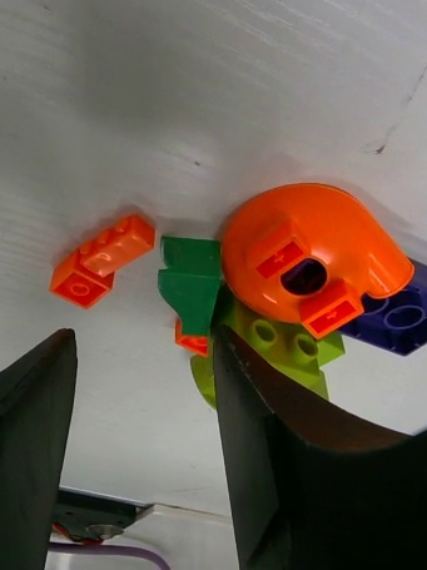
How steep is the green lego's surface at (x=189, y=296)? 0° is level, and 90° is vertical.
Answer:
1 degree.
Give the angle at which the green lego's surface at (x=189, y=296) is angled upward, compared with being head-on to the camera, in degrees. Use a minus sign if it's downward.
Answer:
-52
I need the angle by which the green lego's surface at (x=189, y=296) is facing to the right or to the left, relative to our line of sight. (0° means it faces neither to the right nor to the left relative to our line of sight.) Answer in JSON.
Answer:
{"direction": "none", "degrees": 0}
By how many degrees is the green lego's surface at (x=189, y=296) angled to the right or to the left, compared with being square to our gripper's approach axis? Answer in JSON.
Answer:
{"direction": "left", "degrees": 2}
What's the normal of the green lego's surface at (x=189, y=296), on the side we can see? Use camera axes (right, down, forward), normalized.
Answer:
[0.03, 0.78, -0.63]
